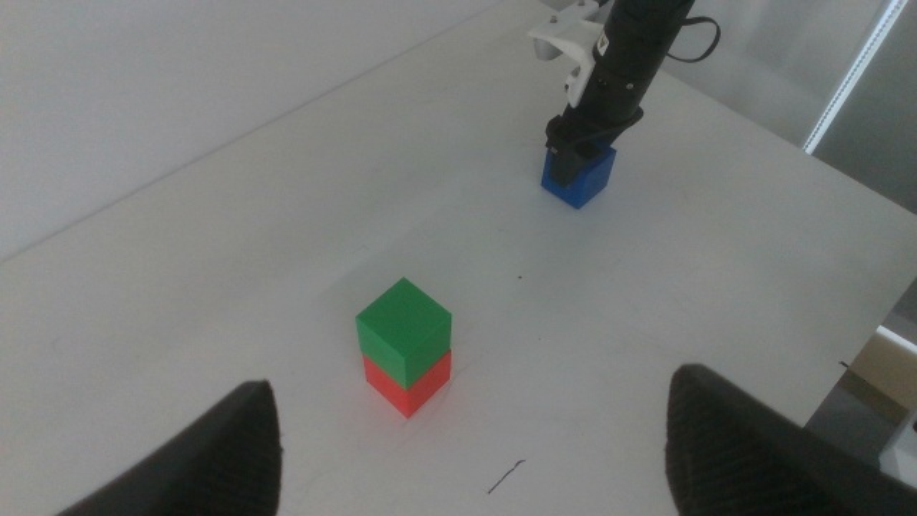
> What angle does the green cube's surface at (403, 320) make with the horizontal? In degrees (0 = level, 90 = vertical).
9 degrees
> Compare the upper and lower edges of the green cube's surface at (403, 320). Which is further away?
the upper edge
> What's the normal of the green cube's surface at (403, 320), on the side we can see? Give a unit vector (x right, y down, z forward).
[0.07, -0.51, -0.86]
